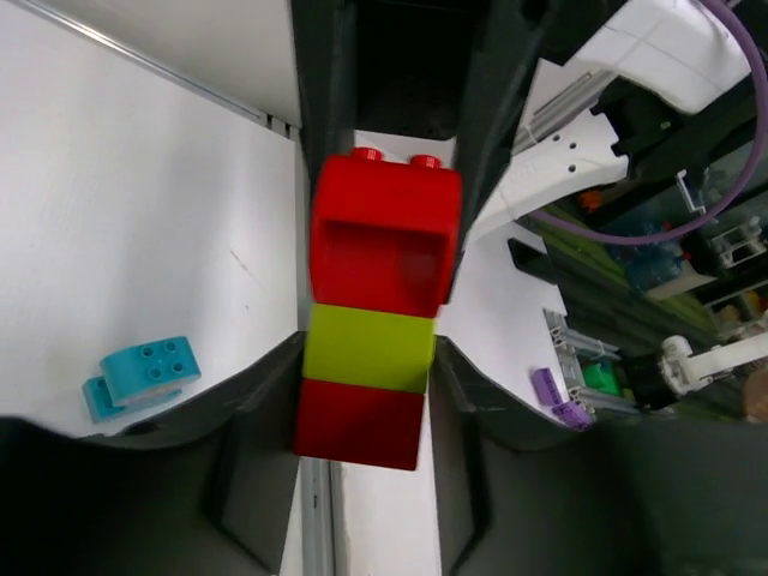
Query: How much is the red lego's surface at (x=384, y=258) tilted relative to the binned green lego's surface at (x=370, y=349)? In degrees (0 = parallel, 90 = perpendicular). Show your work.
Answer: Normal (right, down, forward): [-0.10, 0.40, -0.91]
Other normal: [-0.04, 0.02, -1.00]
Result: 23 degrees
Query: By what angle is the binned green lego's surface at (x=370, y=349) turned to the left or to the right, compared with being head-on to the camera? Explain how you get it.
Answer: Normal (right, down, forward): [-0.04, 0.02, -1.00]
Result: 4 degrees left
